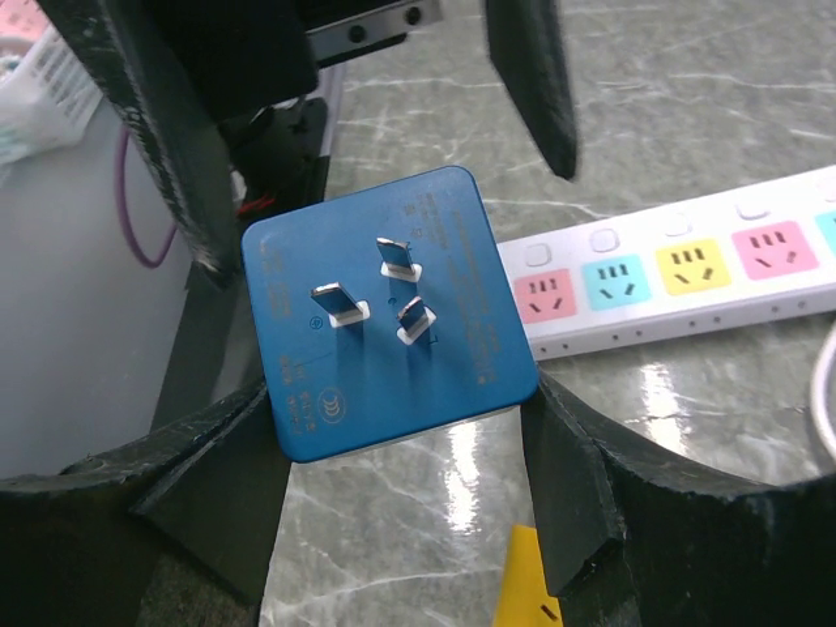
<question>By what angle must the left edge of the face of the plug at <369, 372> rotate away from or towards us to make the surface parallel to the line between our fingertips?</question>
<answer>Turn it towards us by 4°</answer>
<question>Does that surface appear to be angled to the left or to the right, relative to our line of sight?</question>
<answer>Left</answer>
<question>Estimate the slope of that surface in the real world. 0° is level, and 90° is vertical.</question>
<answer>20°</answer>
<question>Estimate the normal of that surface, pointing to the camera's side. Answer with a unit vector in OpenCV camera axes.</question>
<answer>x=-0.10, y=-0.25, z=-0.96</answer>
